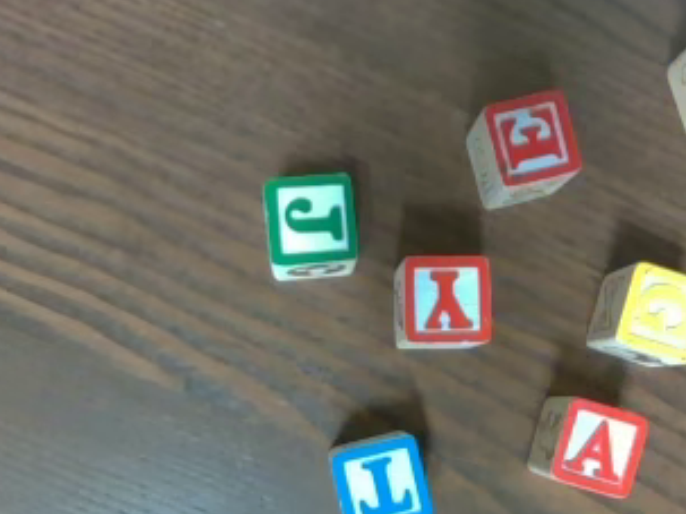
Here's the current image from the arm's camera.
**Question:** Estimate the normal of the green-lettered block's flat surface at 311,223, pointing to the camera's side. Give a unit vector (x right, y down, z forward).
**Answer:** x=0.04, y=-0.19, z=-0.98

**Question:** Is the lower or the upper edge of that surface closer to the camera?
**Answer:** lower

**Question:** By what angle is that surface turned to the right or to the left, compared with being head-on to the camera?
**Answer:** 0°

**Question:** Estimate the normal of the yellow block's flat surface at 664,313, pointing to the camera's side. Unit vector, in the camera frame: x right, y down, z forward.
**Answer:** x=0.02, y=-0.16, z=-0.99

